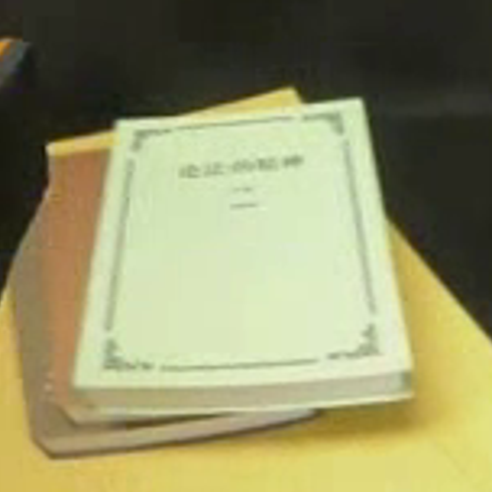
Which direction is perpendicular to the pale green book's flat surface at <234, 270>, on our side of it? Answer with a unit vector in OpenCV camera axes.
x=-0.20, y=-0.52, z=-0.83
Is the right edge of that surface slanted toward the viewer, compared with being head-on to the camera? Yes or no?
Yes.
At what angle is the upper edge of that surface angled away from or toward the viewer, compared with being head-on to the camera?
Away by 30°.
